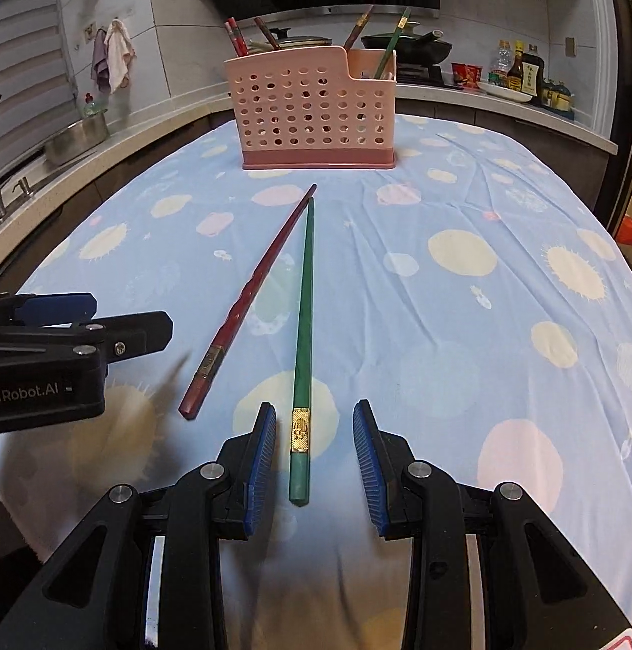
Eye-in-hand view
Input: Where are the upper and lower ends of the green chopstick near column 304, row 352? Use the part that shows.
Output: column 311, row 198 and column 298, row 506
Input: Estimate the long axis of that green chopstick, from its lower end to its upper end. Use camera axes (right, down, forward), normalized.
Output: x=0.01, y=-0.74, z=0.67
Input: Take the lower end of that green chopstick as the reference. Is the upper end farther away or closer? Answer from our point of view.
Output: farther away
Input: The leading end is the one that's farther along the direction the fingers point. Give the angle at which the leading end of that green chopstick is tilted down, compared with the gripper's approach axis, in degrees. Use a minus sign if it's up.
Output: -35
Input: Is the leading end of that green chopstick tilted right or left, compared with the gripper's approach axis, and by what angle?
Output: 1° right
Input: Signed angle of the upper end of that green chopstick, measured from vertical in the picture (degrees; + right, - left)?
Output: 2
